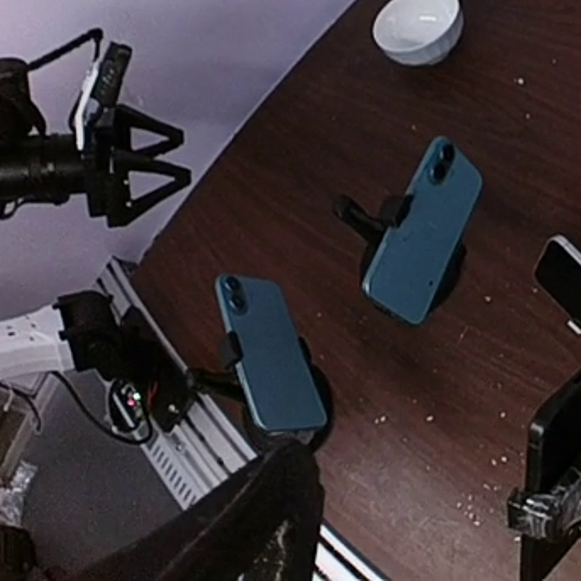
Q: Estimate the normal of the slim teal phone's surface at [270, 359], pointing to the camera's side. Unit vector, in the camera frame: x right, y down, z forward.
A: [0.54, -0.52, -0.66]
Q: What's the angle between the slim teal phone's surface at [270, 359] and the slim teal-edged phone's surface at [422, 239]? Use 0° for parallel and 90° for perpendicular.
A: 44 deg
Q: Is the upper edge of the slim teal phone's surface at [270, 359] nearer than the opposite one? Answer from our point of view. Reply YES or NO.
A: NO
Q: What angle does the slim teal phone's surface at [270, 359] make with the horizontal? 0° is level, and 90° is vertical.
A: 69 deg
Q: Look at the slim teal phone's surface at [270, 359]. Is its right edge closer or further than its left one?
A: further
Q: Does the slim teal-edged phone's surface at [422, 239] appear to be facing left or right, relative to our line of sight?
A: right
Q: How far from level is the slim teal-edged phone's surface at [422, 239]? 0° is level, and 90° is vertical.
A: 77 deg
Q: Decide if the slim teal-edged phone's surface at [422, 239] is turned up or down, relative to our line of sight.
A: down
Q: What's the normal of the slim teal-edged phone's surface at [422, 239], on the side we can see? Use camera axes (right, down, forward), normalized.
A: [0.54, 0.21, -0.81]
